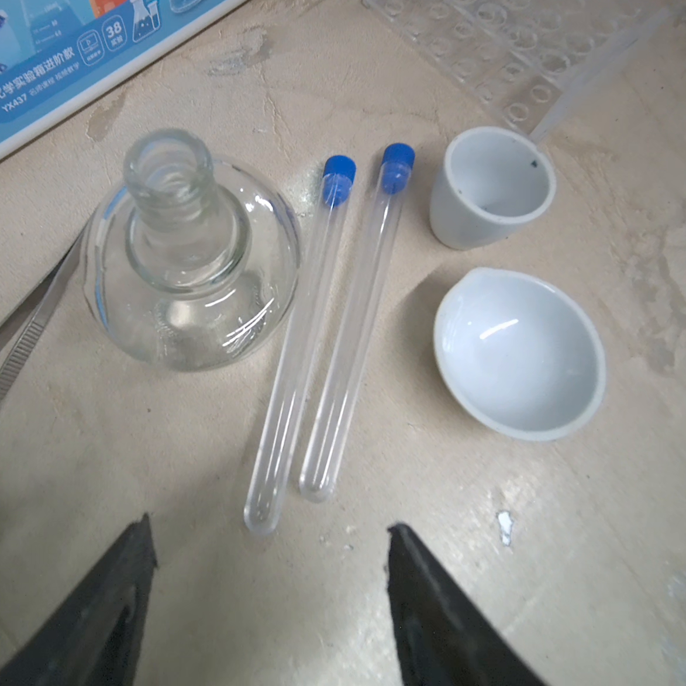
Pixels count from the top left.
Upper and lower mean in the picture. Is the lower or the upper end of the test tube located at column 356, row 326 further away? The upper end.
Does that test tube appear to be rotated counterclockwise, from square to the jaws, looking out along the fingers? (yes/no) No.
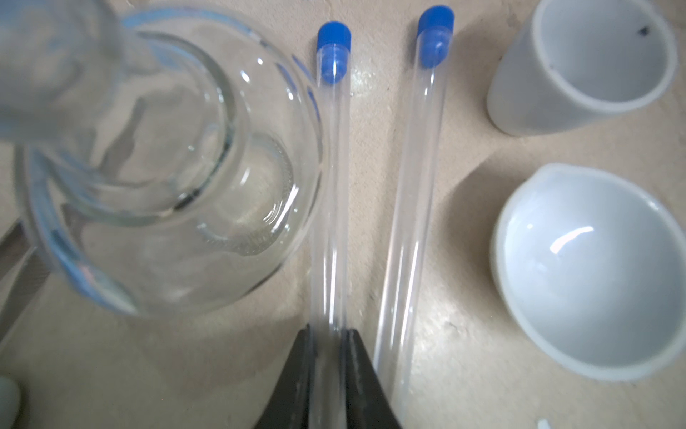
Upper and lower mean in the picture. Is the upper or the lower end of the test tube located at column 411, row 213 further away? The upper end.
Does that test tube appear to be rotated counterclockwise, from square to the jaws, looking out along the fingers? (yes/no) No.
